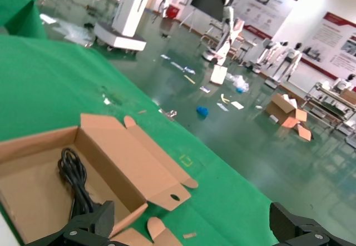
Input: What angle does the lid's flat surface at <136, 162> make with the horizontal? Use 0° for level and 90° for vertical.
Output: 17°
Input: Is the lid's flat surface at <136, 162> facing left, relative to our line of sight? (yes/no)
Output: no
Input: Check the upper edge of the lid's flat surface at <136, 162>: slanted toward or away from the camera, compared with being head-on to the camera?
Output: away
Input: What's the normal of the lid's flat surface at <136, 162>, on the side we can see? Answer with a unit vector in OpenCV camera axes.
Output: (0.59, -0.78, -0.21)
